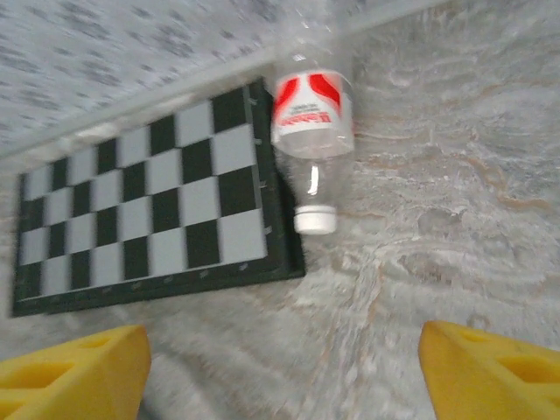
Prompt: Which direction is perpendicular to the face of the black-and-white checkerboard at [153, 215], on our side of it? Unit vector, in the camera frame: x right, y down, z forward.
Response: x=-0.41, y=-0.18, z=-0.90

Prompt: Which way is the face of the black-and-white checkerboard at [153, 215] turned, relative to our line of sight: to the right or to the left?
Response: Left

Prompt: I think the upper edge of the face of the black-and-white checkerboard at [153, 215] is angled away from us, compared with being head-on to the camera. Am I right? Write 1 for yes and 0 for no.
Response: 1

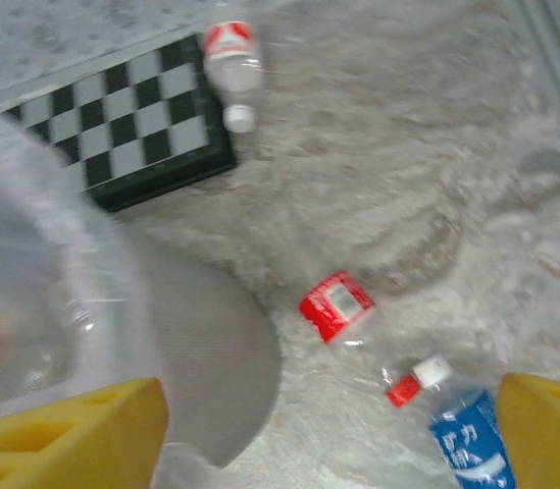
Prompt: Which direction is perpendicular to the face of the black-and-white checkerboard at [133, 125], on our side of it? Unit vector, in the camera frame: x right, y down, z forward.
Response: x=-0.30, y=-0.24, z=-0.92

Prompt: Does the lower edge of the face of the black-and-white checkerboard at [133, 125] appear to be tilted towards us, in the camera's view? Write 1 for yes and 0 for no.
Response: 1

